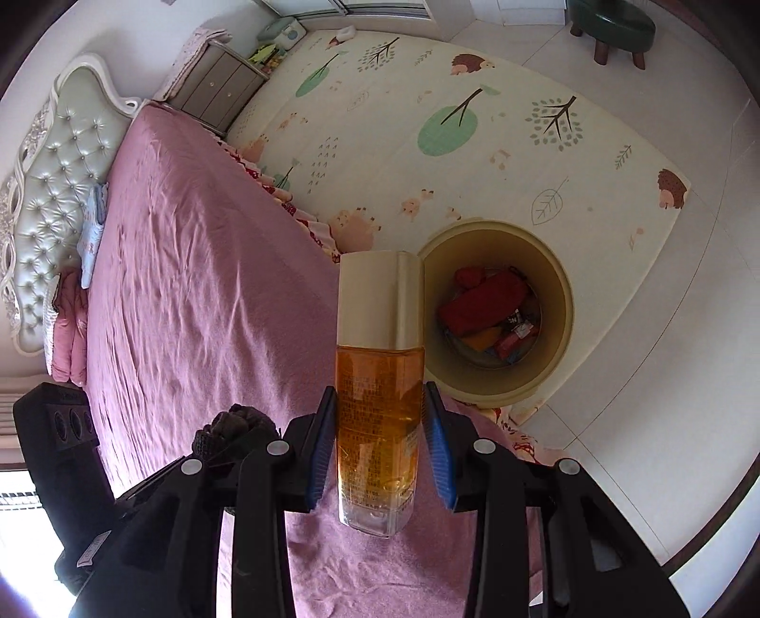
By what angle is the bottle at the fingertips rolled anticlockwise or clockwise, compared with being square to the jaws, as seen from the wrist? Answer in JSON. {"direction": "clockwise", "degrees": 2}
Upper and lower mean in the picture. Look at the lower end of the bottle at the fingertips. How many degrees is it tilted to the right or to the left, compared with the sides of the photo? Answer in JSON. {"direction": "left", "degrees": 2}
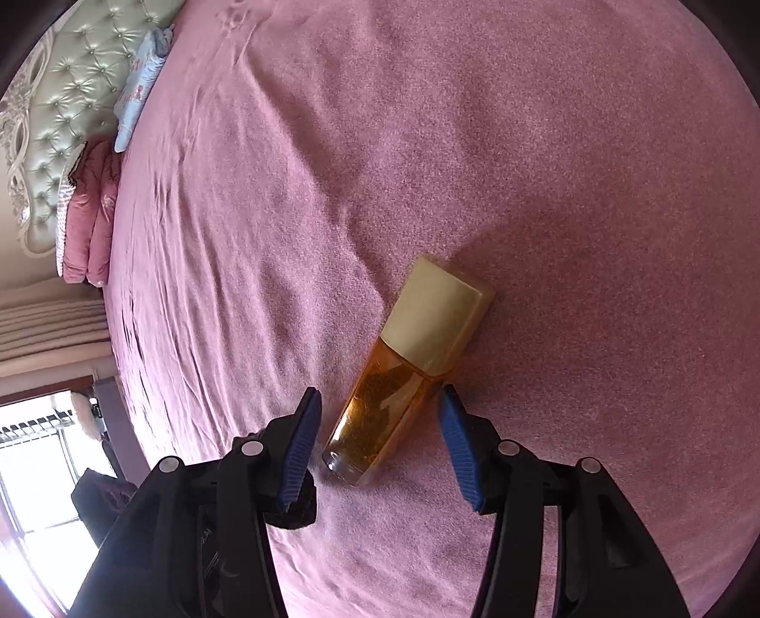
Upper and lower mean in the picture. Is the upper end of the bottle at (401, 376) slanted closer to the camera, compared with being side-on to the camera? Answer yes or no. yes
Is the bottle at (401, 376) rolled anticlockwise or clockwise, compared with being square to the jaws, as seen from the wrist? clockwise
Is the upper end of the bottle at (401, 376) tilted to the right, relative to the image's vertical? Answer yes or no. yes
